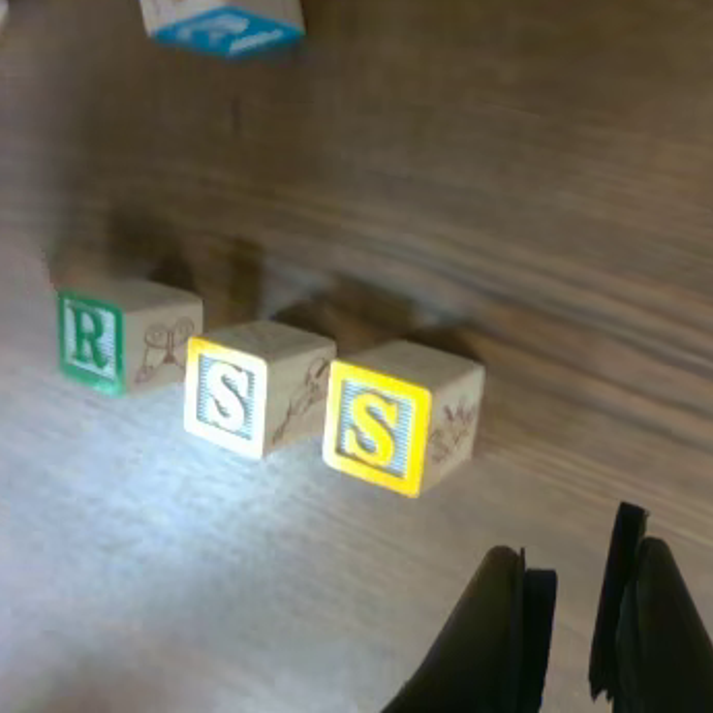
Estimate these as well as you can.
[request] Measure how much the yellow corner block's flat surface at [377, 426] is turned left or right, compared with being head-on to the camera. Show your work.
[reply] Normal (right, down, forward): x=-0.59, y=0.21, z=-0.78
Result: 36 degrees left
